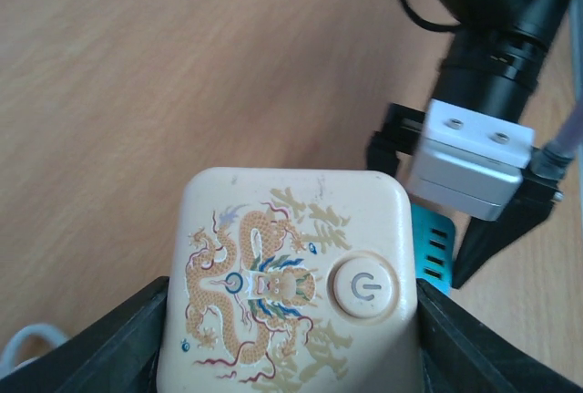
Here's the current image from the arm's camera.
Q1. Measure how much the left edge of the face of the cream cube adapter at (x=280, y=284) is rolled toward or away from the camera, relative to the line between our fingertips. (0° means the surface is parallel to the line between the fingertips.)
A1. 1° away from the camera

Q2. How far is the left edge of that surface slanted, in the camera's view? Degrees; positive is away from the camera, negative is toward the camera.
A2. 3

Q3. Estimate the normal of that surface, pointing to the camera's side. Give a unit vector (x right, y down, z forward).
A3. [-0.02, -0.27, -0.96]

